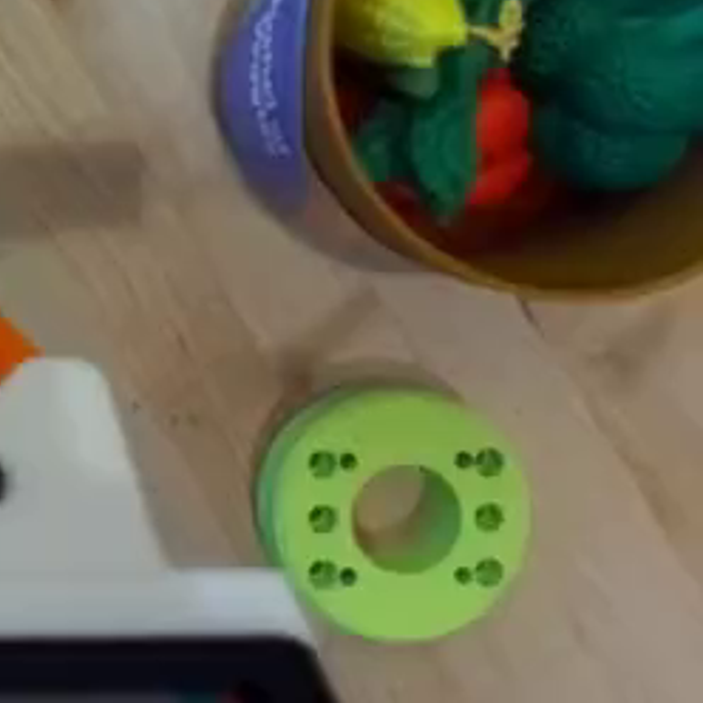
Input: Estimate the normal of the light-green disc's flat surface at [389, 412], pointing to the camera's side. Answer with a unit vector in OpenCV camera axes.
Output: (0.45, 0.16, -0.88)
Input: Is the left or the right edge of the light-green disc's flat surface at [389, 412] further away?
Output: Right.
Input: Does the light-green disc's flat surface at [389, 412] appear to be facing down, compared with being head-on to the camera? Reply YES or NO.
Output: YES
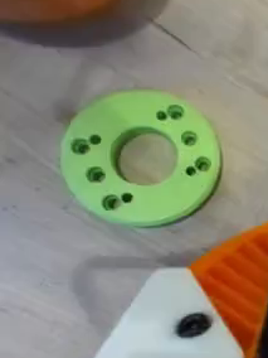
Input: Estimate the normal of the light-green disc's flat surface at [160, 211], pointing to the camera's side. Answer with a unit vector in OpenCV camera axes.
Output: (-0.13, -0.15, -0.98)
